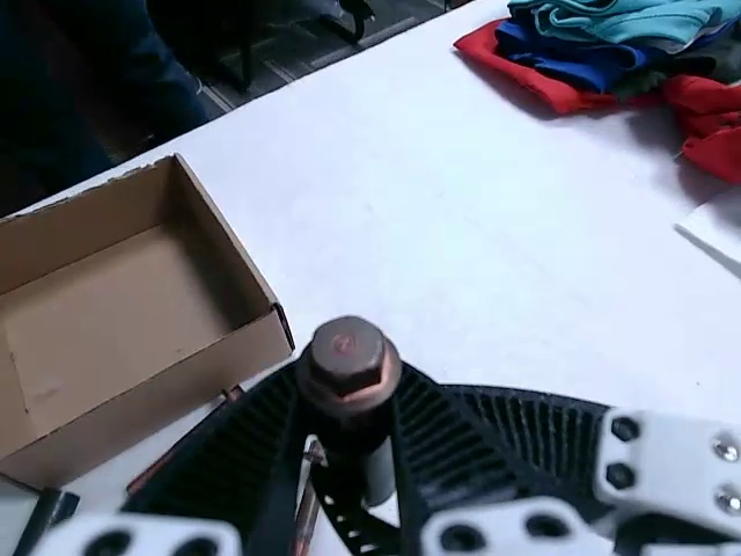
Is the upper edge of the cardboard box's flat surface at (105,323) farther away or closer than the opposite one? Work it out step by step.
Normal (right, down, forward): (-0.04, -0.59, -0.81)
Result: farther away
